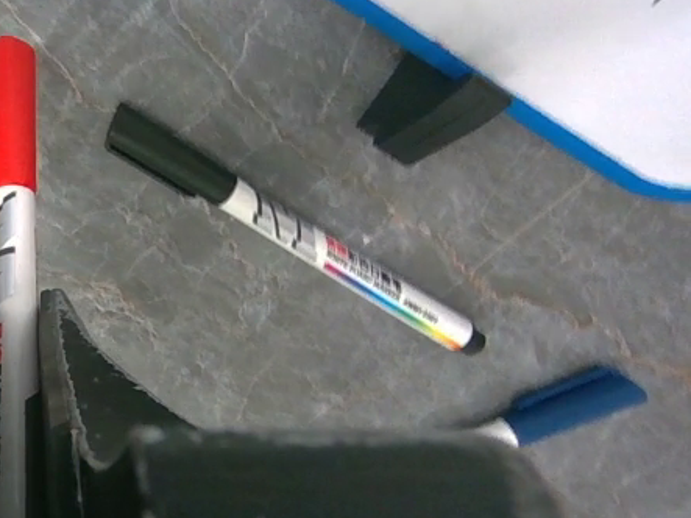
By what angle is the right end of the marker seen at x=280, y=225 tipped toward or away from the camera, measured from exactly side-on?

away by 28 degrees

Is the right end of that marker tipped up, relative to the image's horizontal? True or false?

false

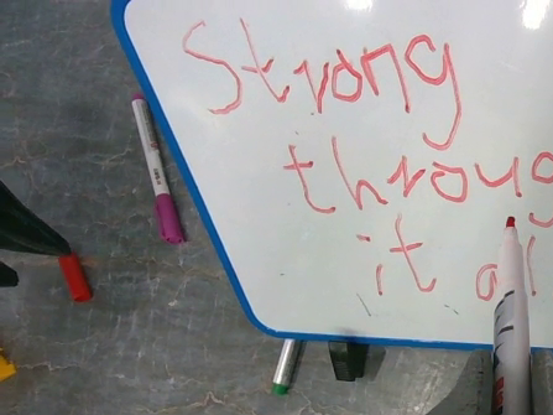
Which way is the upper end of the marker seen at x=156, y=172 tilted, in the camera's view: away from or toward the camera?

away

